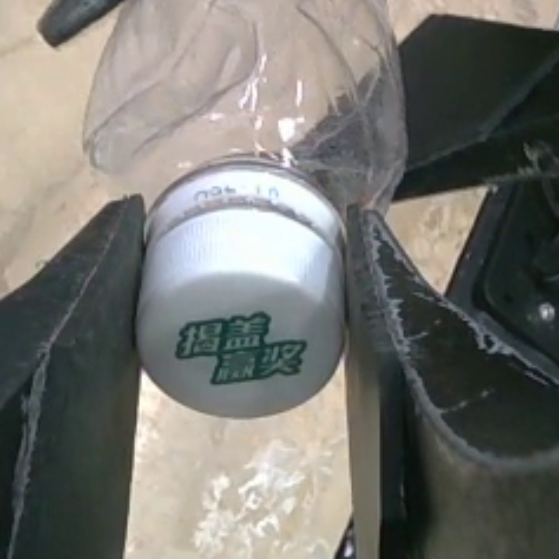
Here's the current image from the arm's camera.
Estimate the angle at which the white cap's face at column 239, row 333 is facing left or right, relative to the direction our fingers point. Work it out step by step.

Normal (right, down, forward): x=0.04, y=0.59, z=-0.80
Fingers: x=0.00, y=-0.87, z=0.49
Result: 3° right

